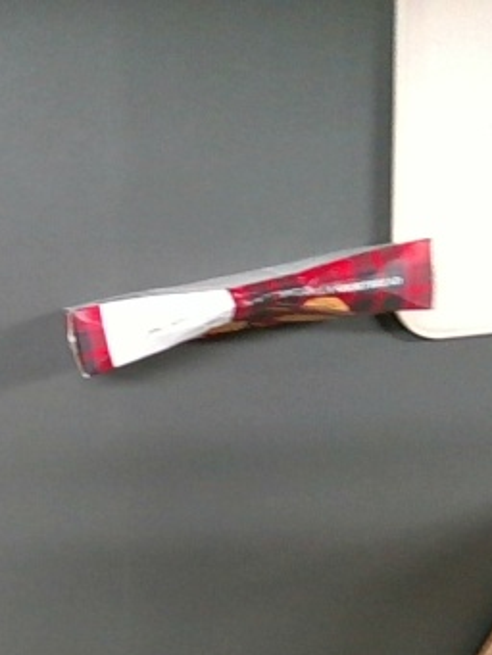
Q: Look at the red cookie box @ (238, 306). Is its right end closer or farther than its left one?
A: farther
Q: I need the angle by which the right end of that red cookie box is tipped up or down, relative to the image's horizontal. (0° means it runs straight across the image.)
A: up by 11 degrees
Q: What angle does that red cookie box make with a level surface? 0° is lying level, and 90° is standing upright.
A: 2 degrees
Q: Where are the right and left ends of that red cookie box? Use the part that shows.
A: (433, 268) and (67, 340)
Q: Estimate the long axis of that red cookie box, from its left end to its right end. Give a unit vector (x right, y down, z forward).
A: [0.95, -0.17, 0.27]
